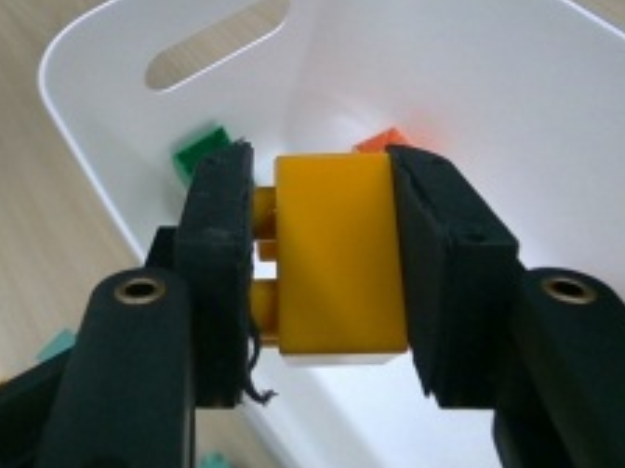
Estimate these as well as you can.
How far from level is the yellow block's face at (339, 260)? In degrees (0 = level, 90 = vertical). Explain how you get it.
Normal (right, down, forward): [0.05, -0.29, -0.96]
Up: [0.02, -0.47, -0.88]
Result: 11°

